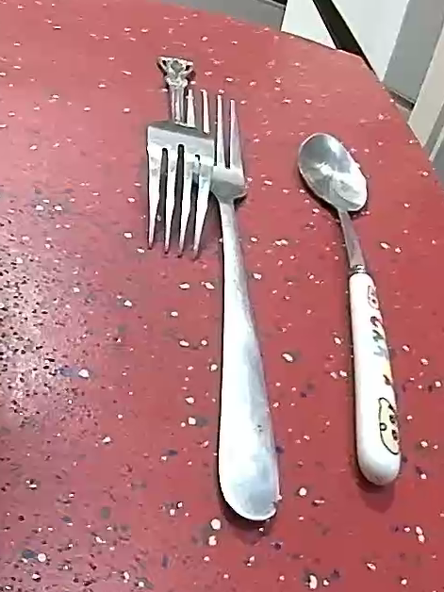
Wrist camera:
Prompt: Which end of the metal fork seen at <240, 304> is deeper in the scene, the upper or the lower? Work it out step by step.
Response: Ends: lower <237, 518>; upper <213, 94>
Axis, upper to lower (right, down, forward): (0.00, 0.71, -0.70)
Result: The upper end

